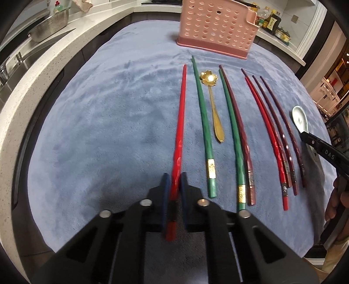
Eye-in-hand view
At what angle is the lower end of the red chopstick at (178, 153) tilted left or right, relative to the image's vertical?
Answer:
5 degrees left.
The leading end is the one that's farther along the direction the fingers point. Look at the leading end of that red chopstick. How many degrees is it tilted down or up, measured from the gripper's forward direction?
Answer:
50 degrees up.
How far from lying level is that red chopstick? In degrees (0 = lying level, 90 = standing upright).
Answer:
1 degree.
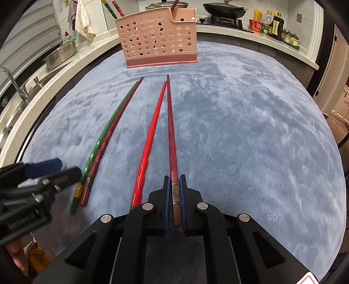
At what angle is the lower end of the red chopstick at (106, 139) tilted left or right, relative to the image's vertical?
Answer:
25 degrees left.
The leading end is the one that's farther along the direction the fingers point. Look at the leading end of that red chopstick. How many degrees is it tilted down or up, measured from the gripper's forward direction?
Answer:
43 degrees up.
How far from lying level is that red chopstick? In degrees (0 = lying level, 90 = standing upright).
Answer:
1 degree.
